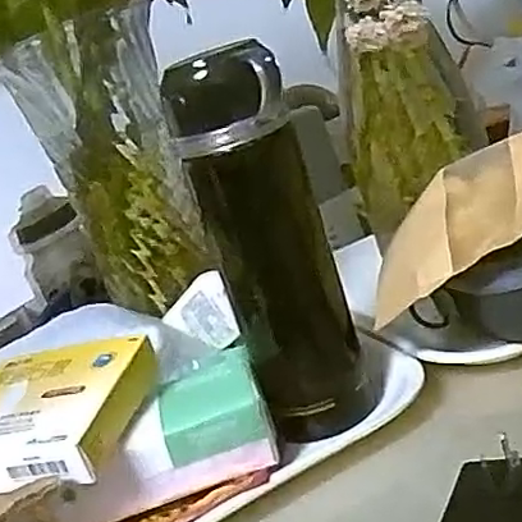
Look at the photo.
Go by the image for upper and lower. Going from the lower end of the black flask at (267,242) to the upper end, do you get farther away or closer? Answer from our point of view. closer
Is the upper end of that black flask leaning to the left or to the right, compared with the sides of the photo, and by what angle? left by 18°
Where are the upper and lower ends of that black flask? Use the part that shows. (207,52) and (332,434)
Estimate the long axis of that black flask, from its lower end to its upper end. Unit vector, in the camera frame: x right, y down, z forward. (-0.32, -0.91, -0.28)
